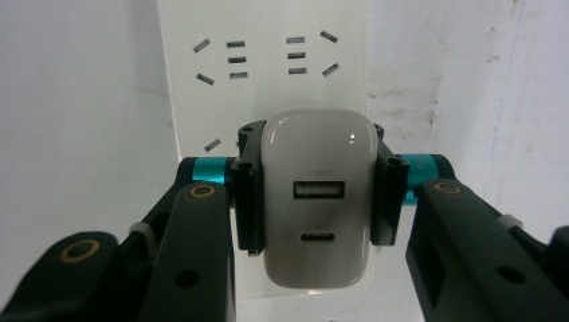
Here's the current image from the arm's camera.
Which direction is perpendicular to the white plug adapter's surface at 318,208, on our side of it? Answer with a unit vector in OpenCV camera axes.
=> (-0.02, 0.21, -0.98)
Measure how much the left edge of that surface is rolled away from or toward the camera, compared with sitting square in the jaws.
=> away from the camera by 1 degree
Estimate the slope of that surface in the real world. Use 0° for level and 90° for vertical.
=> 5 degrees
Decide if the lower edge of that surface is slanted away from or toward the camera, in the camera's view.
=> away from the camera
